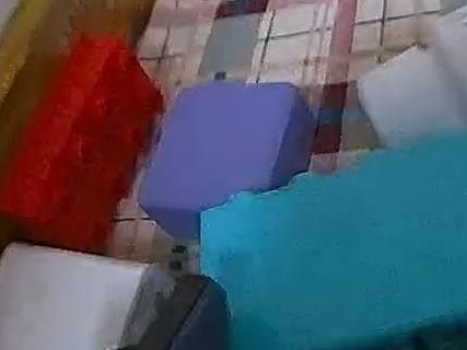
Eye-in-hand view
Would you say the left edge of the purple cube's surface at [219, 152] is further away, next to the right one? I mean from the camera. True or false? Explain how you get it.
Normal (right, down, forward): x=-0.42, y=-0.52, z=-0.74
Result: true
